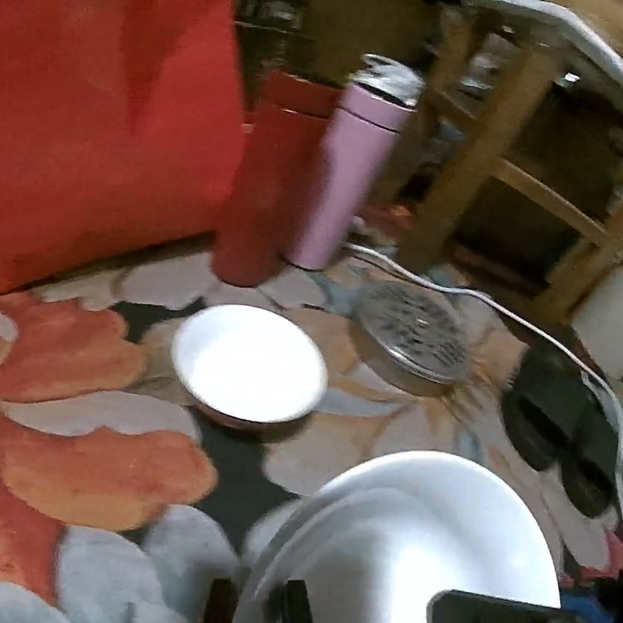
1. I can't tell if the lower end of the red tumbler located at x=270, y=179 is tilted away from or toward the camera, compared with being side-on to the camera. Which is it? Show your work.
Ends: lower x=238, y=285; upper x=306, y=76
Axis, upper to lower (right, down, forward): (-0.33, 0.69, 0.64)
Result: away from the camera
